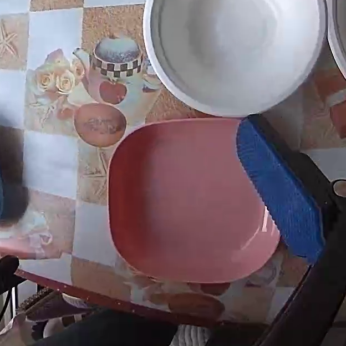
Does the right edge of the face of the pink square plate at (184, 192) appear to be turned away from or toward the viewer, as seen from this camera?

toward the viewer

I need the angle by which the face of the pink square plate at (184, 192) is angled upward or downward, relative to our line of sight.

15 degrees downward

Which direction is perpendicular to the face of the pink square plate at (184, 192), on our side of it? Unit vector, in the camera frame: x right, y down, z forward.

(-0.25, 0.20, -0.95)

